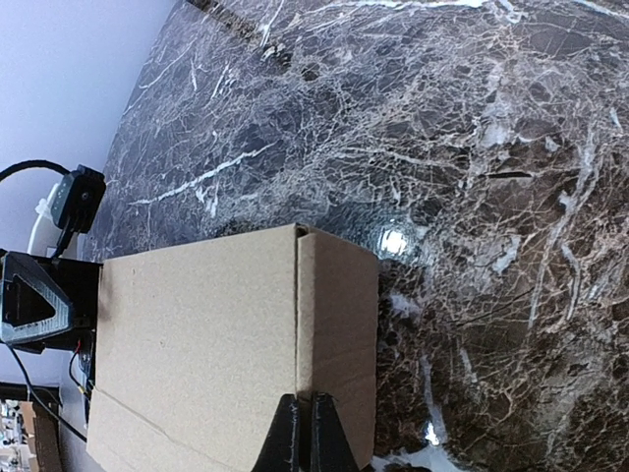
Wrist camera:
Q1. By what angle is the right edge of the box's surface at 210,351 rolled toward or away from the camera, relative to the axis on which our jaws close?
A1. 35 degrees toward

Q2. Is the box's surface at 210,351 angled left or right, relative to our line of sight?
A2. left

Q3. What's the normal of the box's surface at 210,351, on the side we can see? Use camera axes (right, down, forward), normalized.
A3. (-0.56, -0.21, -0.80)

